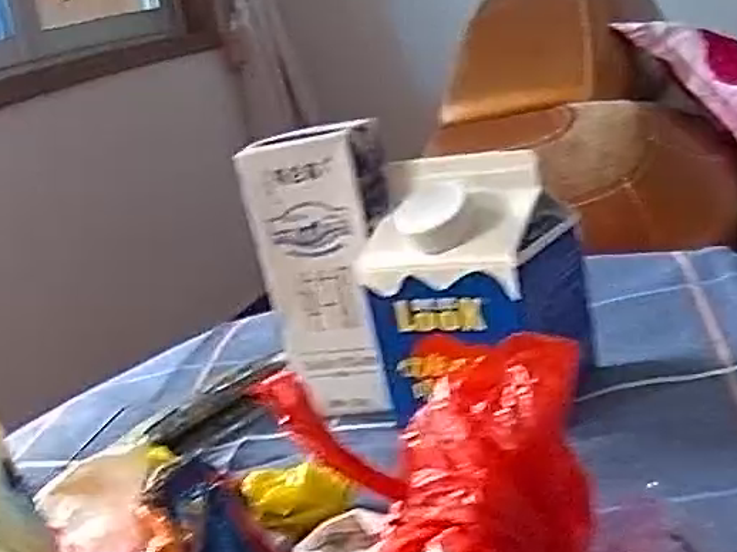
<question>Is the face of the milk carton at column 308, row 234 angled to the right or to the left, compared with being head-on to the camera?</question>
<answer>left</answer>
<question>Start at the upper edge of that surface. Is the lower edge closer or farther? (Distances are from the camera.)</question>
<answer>farther</answer>
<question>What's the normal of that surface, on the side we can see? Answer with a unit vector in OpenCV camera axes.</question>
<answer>(-0.34, 0.32, -0.88)</answer>
